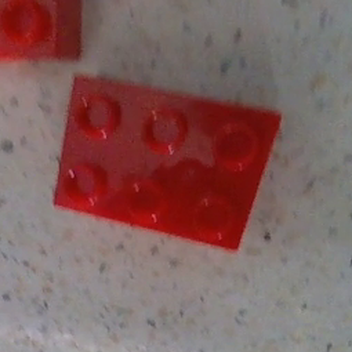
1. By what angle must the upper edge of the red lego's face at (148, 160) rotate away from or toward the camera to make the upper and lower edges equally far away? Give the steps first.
Normal (right, down, forward): x=-0.13, y=0.04, z=-0.99
Result: turn it away from the camera by 1°
